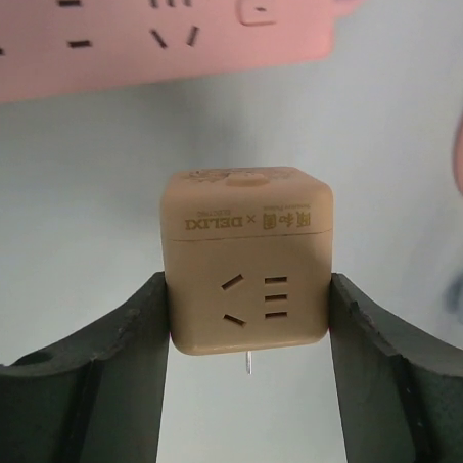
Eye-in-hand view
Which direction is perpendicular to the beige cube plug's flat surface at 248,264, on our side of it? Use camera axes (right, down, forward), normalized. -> [0.07, 0.27, -0.96]
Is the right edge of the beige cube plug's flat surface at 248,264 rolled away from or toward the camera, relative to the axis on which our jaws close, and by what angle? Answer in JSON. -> {"direction": "away", "degrees": 7}
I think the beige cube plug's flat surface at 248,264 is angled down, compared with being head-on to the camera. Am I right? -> yes
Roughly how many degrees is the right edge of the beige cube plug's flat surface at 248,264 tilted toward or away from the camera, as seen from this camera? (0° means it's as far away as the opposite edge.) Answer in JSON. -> {"direction": "away", "degrees": 7}
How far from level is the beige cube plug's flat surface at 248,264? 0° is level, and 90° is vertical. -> 18°
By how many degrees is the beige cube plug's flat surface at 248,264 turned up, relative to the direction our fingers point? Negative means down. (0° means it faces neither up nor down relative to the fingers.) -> 35
